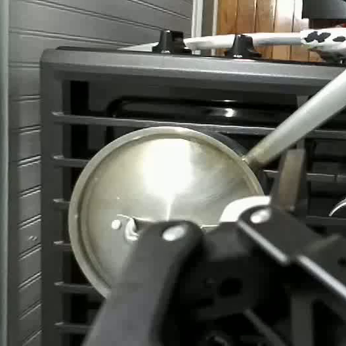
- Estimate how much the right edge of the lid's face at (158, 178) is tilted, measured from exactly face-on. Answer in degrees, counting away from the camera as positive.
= -27
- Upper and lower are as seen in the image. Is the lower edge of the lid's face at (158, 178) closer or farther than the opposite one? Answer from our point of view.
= farther
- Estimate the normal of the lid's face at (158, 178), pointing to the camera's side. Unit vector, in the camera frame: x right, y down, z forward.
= [-0.42, 0.13, -0.90]
